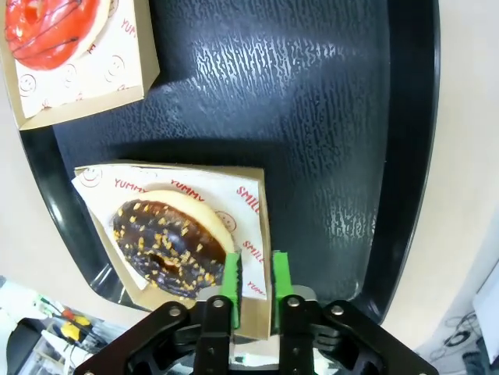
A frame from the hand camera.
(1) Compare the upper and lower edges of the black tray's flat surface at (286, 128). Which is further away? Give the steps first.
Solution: Normal (right, down, forward): [-0.19, 0.49, -0.85]
Result: the lower edge
